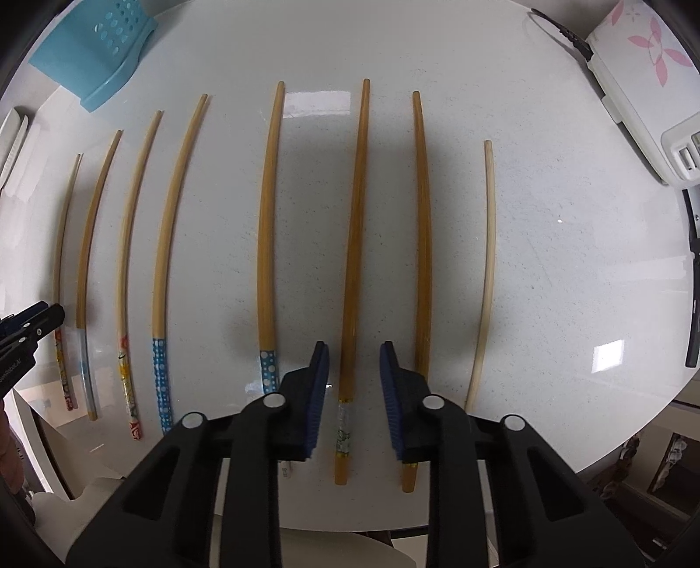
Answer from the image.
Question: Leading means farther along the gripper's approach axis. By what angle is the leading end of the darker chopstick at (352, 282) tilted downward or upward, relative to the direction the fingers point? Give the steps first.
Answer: Ends: upper (366, 78); lower (340, 485)
Axis, lower to upper (right, down, forward): [0.06, -1.00, 0.05]
Fingers: [0.02, -0.25, 0.97]
Result: 72° up

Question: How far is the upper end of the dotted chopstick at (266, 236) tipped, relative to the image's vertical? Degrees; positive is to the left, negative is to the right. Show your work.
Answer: Ends: upper (282, 81); lower (271, 393)
Result: -2

